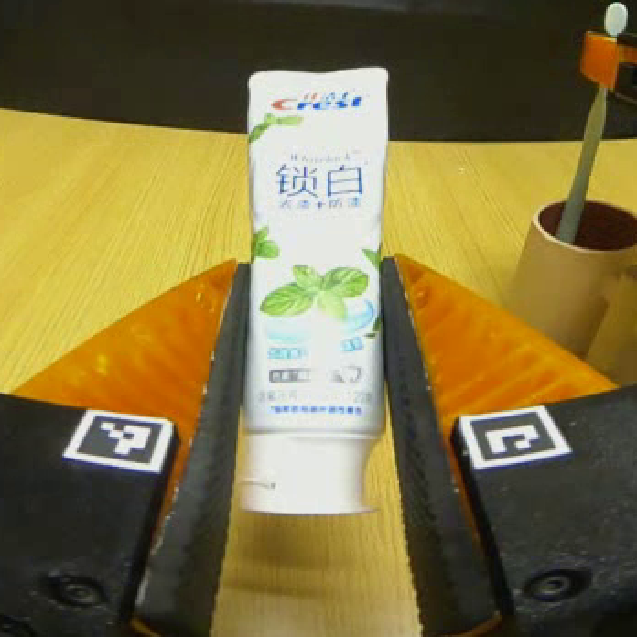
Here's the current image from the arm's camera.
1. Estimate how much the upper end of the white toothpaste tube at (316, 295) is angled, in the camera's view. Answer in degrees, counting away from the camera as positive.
0
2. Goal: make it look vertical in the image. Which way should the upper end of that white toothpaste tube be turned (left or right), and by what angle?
turn it left by 2°
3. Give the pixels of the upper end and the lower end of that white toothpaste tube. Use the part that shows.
(323, 68) and (308, 515)
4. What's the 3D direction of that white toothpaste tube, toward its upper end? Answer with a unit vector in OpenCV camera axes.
x=0.03, y=-1.00, z=-0.04
